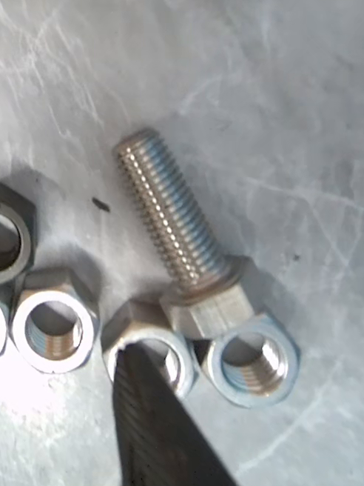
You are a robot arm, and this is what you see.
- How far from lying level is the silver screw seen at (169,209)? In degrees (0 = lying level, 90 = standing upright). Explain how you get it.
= Ends: lower (207,292); upper (134,134)
Axis, upper to lower (right, down, forward): [0.39, 0.87, 0.29]
Up: [0.19, 0.34, -0.92]
Result: 6 degrees
